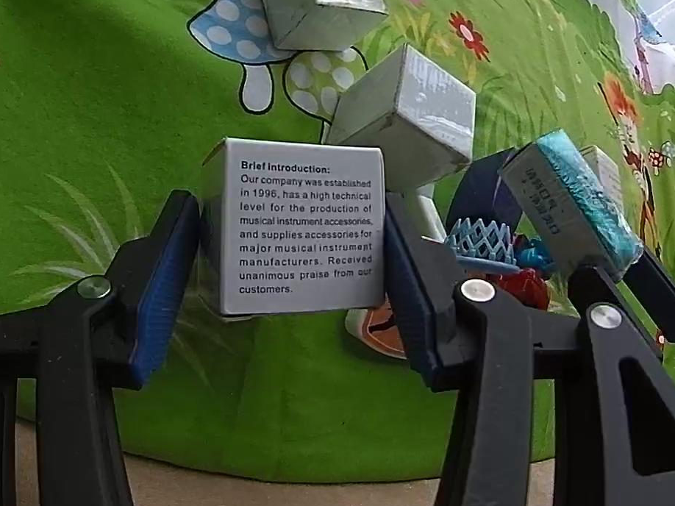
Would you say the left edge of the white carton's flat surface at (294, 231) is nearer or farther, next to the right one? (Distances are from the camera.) nearer
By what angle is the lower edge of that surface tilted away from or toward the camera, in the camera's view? toward the camera by 2 degrees
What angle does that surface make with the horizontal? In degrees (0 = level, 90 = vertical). 16 degrees
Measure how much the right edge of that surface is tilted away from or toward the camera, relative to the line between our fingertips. away from the camera by 15 degrees
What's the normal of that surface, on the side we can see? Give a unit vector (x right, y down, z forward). [0.39, 0.01, -0.92]
